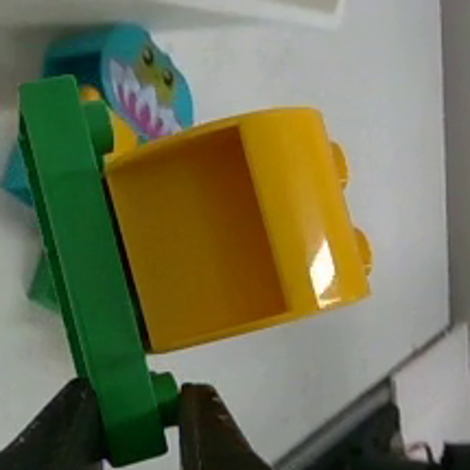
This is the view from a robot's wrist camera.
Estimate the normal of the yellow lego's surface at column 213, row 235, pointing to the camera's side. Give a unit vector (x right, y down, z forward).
x=-0.18, y=-0.03, z=-0.98
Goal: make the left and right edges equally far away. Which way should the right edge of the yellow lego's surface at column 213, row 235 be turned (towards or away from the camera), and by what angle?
Turn it 12 degrees away from the camera.
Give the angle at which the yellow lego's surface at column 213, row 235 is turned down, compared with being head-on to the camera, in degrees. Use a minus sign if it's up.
-2
